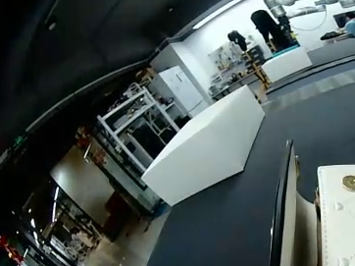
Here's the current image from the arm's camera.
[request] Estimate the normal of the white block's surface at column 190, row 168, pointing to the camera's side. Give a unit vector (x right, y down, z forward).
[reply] x=-0.47, y=0.41, z=-0.78
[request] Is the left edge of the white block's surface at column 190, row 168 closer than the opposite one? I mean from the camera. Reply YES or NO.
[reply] NO
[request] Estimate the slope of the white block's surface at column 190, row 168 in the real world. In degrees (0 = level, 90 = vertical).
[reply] 86°
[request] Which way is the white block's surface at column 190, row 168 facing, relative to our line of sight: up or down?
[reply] down
